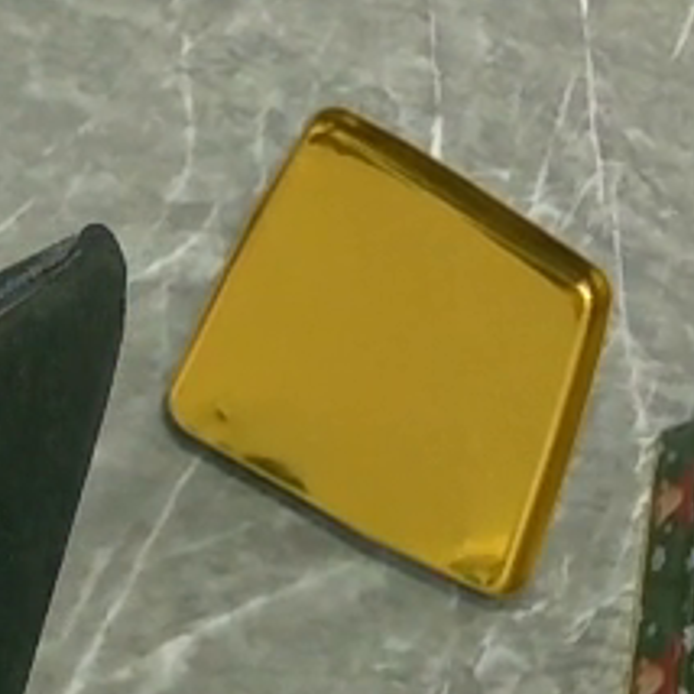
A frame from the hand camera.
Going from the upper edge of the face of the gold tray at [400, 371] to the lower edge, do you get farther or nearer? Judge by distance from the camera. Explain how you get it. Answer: Normal (right, down, forward): (0.40, -0.30, -0.86)
Result: nearer
